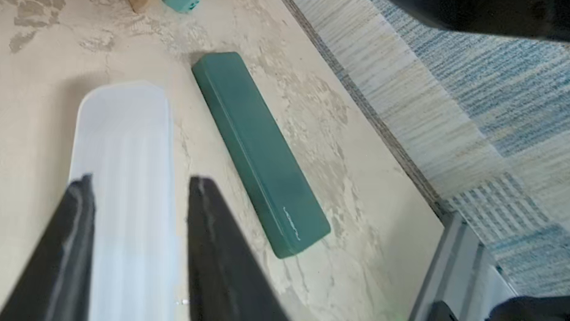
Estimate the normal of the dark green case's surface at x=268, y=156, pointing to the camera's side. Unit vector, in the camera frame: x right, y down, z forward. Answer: x=0.70, y=-0.41, z=-0.59
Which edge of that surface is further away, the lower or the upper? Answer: upper
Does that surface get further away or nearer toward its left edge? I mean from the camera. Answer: nearer
